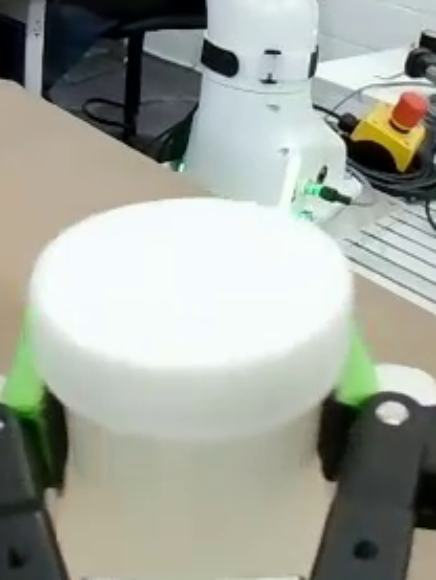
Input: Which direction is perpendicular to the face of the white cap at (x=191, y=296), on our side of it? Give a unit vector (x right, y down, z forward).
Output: (0.01, -0.81, -0.59)
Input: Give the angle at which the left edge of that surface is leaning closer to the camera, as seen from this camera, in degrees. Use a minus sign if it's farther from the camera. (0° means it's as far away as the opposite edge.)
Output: -1
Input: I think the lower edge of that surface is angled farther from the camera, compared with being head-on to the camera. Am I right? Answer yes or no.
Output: no
